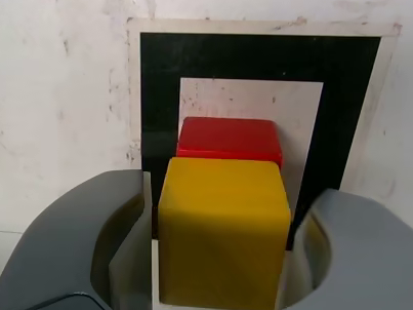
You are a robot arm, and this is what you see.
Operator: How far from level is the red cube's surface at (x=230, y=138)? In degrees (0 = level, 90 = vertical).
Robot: 89°
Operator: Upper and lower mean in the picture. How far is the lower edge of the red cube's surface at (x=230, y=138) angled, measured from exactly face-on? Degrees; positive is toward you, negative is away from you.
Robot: 69
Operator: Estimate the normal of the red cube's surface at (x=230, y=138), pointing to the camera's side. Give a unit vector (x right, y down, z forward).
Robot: [0.08, -0.91, -0.40]
